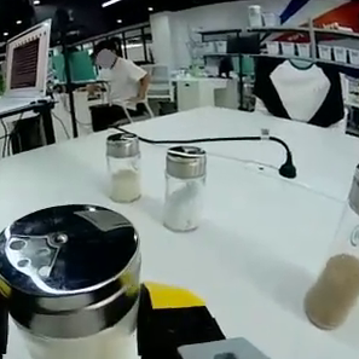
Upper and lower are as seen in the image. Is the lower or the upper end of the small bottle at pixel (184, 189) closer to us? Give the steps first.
Ends: upper (187, 146); lower (179, 231)
Axis, lower to upper (right, down, forward): x=0.07, y=-0.93, z=-0.35
Result: Upper.
